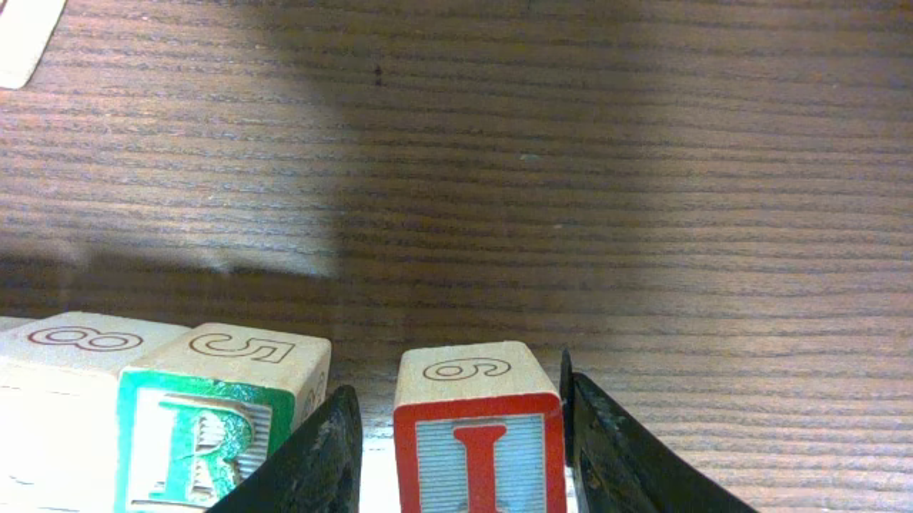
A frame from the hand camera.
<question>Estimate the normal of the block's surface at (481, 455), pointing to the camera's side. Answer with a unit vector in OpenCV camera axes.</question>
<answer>[0.05, 0.04, -1.00]</answer>
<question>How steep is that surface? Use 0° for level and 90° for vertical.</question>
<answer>4 degrees</answer>
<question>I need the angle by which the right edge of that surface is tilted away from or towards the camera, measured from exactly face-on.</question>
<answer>away from the camera by 6 degrees</answer>
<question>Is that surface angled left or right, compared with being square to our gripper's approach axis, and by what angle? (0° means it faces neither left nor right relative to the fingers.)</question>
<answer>right by 3 degrees</answer>
